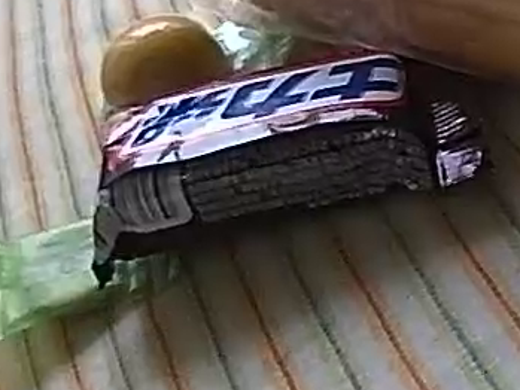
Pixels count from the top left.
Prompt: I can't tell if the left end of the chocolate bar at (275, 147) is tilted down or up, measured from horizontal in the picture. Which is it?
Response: down

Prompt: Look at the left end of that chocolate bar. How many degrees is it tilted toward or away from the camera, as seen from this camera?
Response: 6 degrees away

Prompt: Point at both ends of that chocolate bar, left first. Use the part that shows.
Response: (78, 196) and (477, 104)

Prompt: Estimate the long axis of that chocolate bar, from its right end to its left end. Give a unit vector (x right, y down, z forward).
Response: x=-0.97, y=0.21, z=0.13

